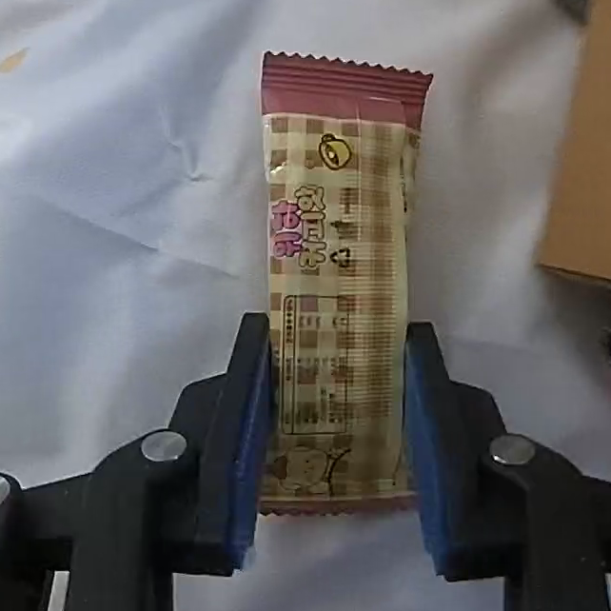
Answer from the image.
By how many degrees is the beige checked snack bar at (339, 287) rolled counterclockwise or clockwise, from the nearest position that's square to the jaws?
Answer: Clockwise by 3°.
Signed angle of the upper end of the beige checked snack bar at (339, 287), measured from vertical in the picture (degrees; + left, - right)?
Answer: -3
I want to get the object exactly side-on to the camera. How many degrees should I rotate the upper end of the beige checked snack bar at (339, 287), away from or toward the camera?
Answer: Turn it away from the camera by 2°.
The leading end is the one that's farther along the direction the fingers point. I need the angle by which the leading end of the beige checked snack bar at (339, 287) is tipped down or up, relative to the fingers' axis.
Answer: Up by 67°.
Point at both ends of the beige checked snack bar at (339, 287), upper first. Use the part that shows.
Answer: (349, 55) and (328, 517)
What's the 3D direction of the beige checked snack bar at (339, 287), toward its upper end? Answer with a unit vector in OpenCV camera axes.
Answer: x=0.05, y=-1.00, z=-0.06
